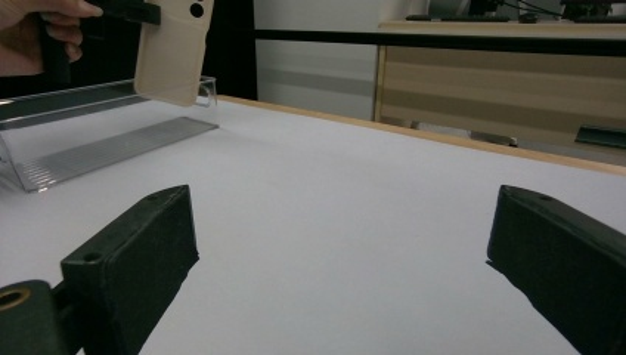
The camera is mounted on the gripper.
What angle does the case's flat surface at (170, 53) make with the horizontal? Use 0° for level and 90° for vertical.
66°
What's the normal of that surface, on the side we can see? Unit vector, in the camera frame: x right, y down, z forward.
x=0.22, y=0.06, z=-0.97
